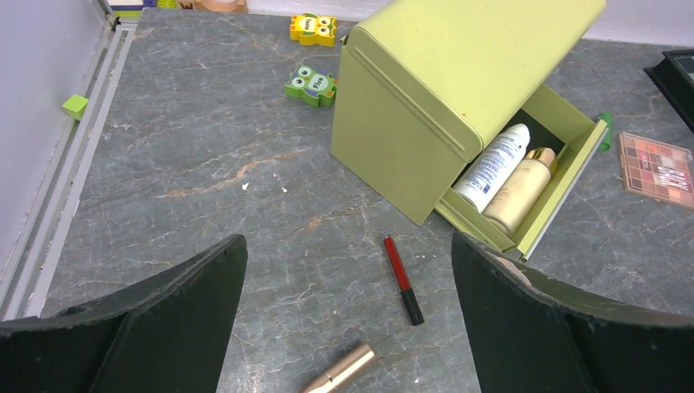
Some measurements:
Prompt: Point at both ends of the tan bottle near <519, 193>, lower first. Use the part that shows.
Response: <494, 227> and <546, 157>

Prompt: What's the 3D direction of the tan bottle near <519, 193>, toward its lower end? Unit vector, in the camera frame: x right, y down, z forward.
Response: (-0.66, 0.64, -0.38)

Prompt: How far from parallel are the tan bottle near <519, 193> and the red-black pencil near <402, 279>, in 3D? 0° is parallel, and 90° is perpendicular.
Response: 58°

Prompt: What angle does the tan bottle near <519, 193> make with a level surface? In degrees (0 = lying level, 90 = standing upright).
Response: 1°

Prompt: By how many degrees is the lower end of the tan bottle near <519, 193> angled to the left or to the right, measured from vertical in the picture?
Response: 36° left

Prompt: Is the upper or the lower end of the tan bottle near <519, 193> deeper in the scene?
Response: Upper

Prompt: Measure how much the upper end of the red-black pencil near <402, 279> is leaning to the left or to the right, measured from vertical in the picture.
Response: 20° left

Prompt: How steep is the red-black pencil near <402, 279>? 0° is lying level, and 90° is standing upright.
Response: 0°

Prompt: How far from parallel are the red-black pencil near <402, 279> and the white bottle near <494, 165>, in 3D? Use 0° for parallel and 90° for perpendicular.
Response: 58°

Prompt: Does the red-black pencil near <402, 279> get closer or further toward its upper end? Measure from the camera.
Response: Further

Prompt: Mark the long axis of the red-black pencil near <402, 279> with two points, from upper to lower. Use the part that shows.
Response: <387, 237> and <418, 324>

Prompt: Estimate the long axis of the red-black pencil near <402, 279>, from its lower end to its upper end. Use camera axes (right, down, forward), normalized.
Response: (-0.28, -0.87, 0.41)

